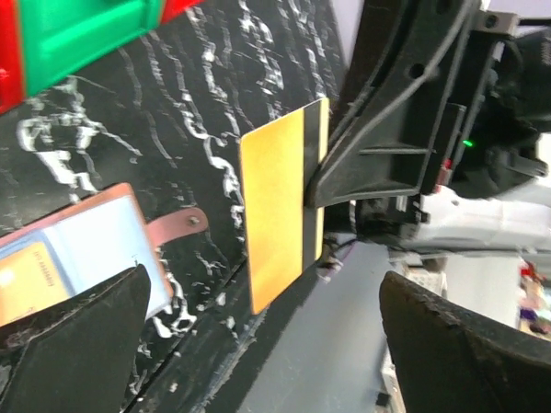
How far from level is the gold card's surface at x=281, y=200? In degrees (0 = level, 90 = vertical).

18 degrees

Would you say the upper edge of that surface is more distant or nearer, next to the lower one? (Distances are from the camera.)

nearer

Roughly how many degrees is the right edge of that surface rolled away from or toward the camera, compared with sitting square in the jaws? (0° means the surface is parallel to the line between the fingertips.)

away from the camera by 50 degrees

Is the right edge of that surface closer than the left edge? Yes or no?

no

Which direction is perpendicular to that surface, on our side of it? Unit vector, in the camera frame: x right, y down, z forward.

x=0.78, y=0.30, z=-0.55

